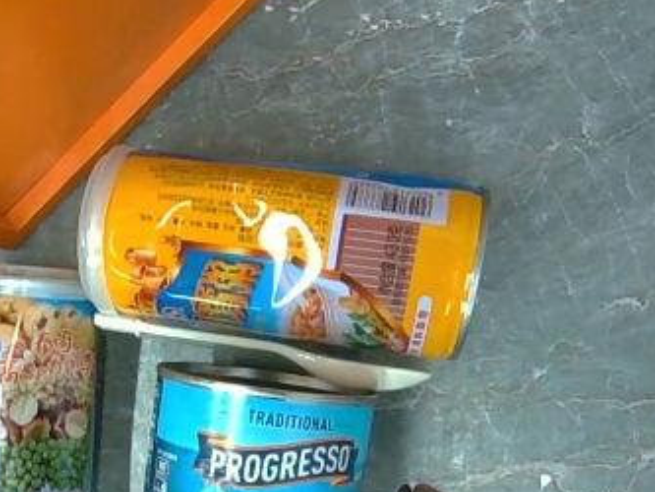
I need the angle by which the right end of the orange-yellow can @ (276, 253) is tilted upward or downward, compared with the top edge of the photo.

downward by 7°

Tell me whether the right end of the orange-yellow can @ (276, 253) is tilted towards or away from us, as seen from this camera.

towards us

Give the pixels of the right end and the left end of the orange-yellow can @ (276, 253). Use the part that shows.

(478, 278) and (79, 230)

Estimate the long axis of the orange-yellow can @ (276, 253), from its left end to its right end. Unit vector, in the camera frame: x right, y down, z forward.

x=0.99, y=0.13, z=-0.07

